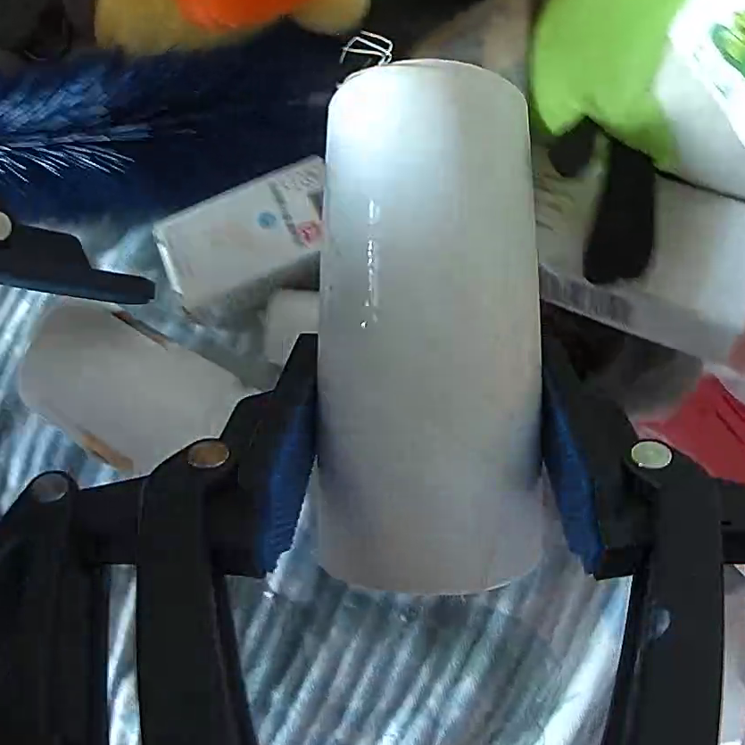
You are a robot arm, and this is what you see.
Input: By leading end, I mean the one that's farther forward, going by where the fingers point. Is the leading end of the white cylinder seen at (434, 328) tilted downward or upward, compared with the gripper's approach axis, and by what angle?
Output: Up by 60°
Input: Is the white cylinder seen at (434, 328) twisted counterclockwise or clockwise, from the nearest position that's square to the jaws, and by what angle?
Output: CCW by 2°
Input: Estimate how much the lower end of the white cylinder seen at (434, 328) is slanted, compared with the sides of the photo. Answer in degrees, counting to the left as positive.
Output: -2
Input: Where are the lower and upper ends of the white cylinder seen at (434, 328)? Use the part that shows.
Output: (441, 595) and (425, 58)
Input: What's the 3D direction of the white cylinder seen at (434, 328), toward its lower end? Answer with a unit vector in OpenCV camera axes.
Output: (0.02, 1.00, 0.03)
